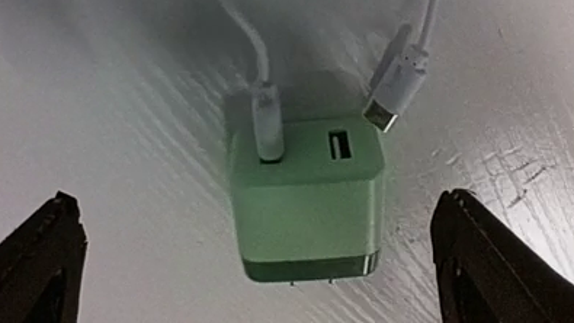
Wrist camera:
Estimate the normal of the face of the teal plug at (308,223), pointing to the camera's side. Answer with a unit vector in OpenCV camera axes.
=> (0.00, 0.54, -0.84)
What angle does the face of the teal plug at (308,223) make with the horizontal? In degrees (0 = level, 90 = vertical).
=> 8°
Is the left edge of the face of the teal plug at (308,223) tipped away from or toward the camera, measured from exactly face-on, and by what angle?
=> Toward by 2°
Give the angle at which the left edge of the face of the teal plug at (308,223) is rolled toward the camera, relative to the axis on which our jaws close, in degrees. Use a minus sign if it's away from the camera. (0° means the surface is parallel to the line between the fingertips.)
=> -4
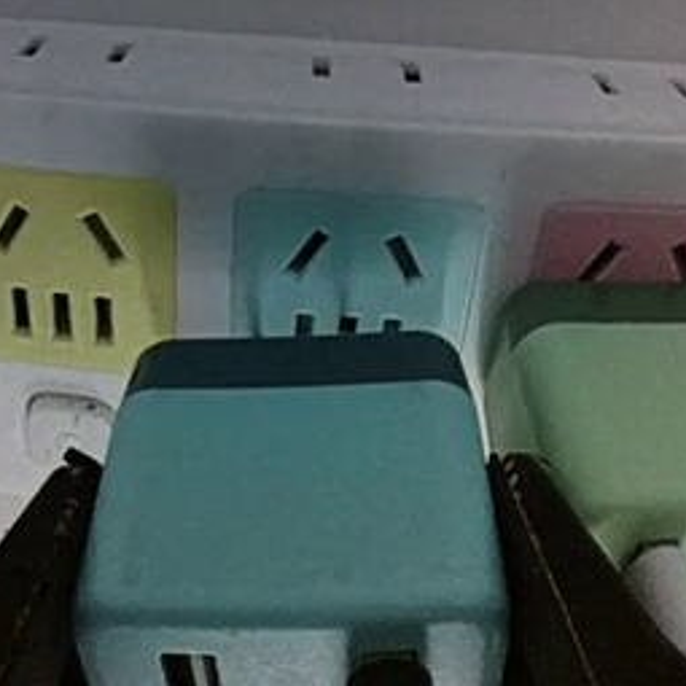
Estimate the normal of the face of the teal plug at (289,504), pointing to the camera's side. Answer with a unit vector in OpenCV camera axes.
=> (0.00, -0.77, -0.63)
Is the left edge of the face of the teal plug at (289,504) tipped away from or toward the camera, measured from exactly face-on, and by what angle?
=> Away by 2°
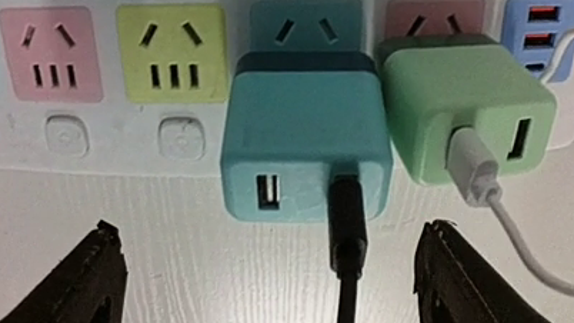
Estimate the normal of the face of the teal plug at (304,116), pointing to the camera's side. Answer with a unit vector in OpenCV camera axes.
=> (-0.02, -0.68, -0.73)
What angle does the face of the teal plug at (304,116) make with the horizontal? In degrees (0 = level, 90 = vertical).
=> 79°
